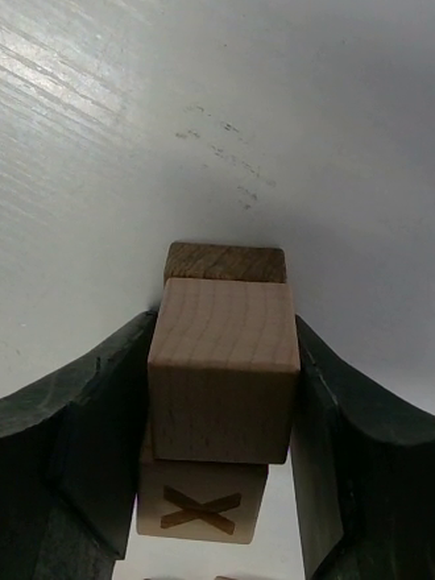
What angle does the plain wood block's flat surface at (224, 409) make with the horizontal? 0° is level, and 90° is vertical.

4°

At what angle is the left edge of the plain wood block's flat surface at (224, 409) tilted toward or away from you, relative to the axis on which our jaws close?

0°

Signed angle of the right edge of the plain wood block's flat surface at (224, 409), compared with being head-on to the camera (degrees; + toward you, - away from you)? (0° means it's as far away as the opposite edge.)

3

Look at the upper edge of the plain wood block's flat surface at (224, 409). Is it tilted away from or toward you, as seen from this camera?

Toward me

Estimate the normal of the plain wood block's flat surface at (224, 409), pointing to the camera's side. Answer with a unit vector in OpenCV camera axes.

(-0.05, 0.51, -0.86)

